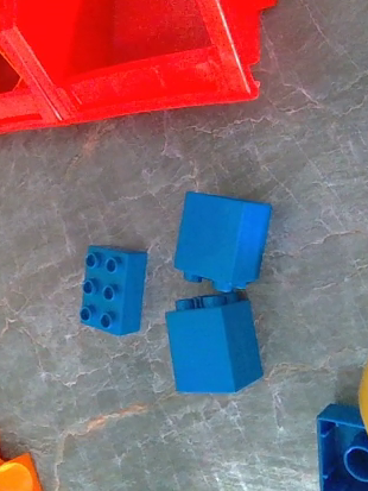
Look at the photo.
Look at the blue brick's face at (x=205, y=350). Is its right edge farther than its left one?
no
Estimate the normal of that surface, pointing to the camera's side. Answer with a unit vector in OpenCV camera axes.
(-0.52, 0.02, -0.85)
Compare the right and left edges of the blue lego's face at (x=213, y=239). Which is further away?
the left edge
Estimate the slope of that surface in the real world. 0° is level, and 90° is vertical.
0 degrees
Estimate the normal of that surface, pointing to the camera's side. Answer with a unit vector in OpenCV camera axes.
(-0.52, 0.02, -0.85)
